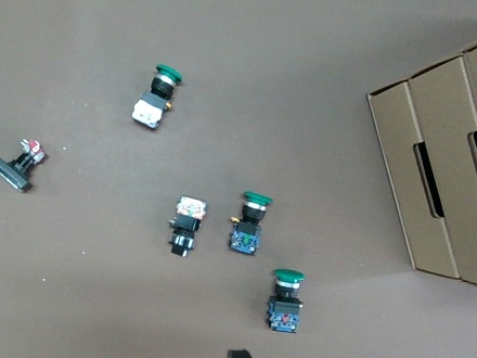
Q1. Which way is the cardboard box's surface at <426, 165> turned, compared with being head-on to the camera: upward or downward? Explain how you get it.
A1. Normal (right, down, forward): [-0.94, 0.26, -0.22]
Result: down

